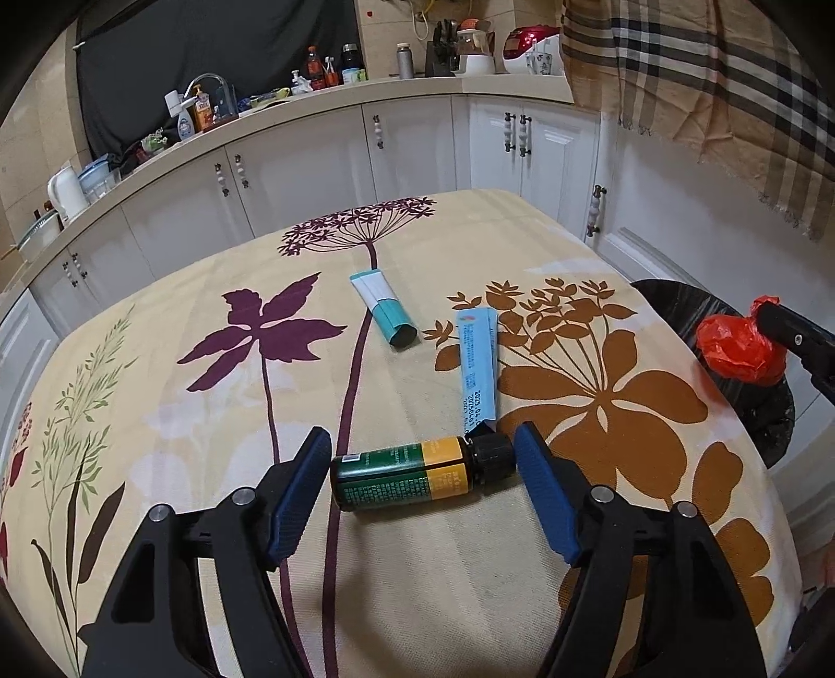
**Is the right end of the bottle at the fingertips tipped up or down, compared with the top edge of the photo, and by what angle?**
Up by 10°.

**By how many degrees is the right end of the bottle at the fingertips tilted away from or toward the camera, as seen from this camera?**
Away from the camera by 2°.

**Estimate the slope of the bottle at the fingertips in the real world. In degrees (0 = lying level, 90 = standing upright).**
3°.

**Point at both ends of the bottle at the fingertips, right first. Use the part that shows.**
(514, 452) and (331, 485)

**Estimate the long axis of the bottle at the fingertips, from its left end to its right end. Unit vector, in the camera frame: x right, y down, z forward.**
(0.98, -0.15, 0.08)

